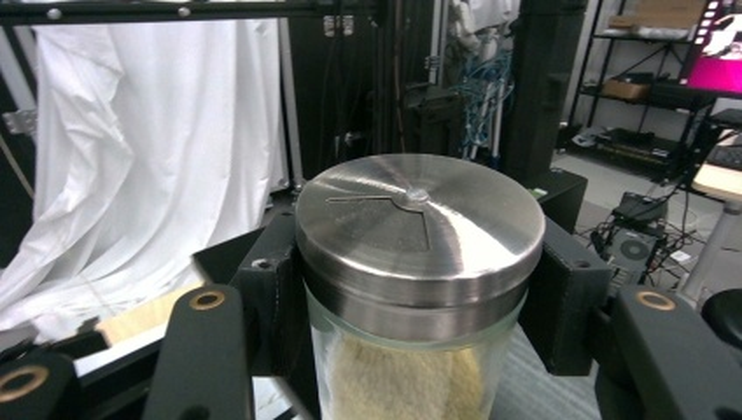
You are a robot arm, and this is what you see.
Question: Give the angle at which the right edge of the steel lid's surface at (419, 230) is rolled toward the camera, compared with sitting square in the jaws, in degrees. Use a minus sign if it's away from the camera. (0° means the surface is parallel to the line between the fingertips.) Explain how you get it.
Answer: Normal (right, down, forward): [0.01, -0.84, -0.55]
Line between the fingertips: [1.00, 0.01, 0.01]
Result: 0

